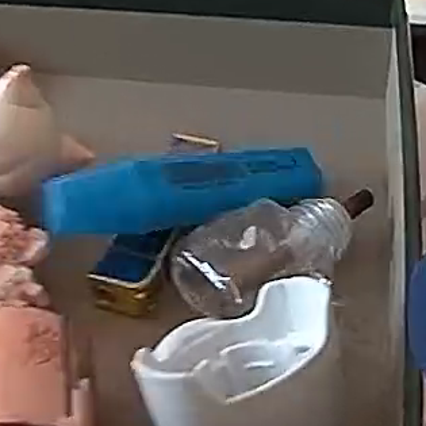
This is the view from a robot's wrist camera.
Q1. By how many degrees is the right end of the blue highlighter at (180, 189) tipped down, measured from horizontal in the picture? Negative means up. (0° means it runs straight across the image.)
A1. -10

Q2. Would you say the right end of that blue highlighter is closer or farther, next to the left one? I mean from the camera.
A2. Farther

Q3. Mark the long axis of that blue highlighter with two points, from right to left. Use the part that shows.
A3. (320, 164) and (38, 212)

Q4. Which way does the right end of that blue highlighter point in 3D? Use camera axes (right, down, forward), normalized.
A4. [0.91, -0.17, 0.38]

